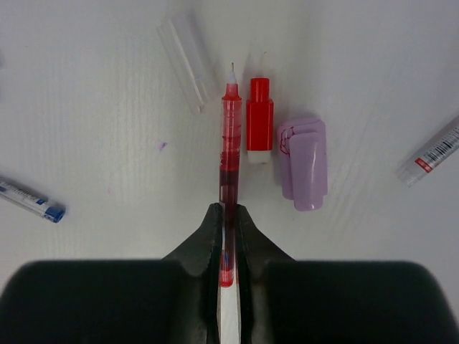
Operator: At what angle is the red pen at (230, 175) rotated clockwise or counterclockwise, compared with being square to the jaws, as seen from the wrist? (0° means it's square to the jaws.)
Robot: 2° CW.
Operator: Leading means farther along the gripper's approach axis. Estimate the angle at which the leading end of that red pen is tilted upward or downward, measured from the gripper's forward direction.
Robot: 57° up.
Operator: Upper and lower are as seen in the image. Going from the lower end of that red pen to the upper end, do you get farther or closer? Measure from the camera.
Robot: Closer.
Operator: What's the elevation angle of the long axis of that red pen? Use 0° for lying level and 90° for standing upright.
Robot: 7°.
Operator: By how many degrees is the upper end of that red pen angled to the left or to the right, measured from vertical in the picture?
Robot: 1° right.
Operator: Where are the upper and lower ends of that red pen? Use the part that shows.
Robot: (232, 63) and (227, 287)
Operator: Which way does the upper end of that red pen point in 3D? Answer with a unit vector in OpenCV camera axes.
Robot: x=0.02, y=-0.96, z=-0.27
